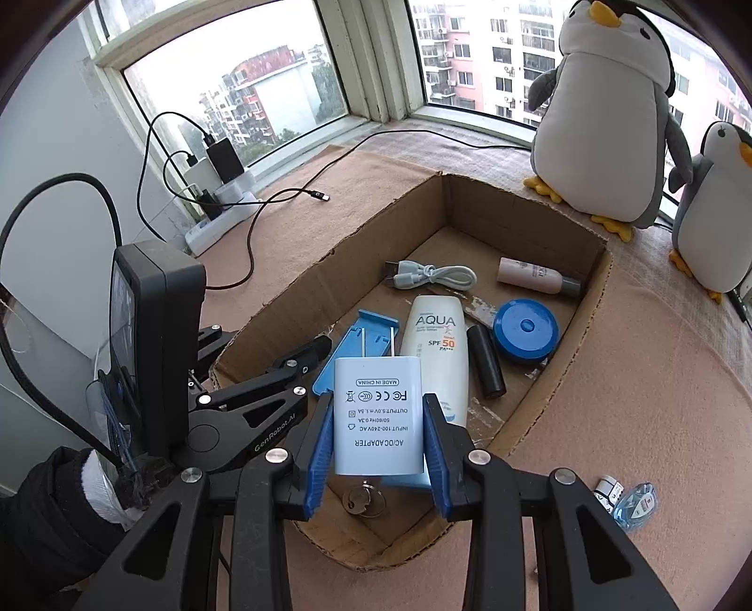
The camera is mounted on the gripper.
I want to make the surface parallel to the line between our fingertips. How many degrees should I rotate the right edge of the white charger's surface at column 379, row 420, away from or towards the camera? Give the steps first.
Normal (right, down, forward): x=-0.05, y=-0.43, z=-0.90
Line between the fingertips: x=1.00, y=0.00, z=0.00
Result: Turn it 3° away from the camera.
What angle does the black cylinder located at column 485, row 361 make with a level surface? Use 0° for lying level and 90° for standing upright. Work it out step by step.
Ends: lower column 495, row 398; upper column 475, row 325
Axis, upper to lower (right, down, forward): x=0.08, y=0.79, z=-0.61
Up: x=-0.20, y=-0.57, z=-0.80
Result: 1°.
